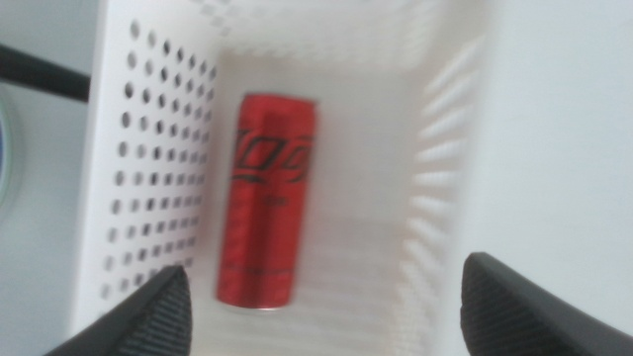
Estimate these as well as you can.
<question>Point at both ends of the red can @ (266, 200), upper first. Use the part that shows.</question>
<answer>(279, 95) and (252, 308)</answer>
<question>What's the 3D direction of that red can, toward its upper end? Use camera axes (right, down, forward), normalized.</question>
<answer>(0.13, -0.99, -0.01)</answer>
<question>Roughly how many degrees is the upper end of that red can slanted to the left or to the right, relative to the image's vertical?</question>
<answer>to the right by 7°</answer>
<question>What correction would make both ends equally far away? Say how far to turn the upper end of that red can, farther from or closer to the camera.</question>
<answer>turn it farther from the camera by 4°</answer>
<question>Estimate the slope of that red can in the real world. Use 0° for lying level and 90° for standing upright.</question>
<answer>1°</answer>
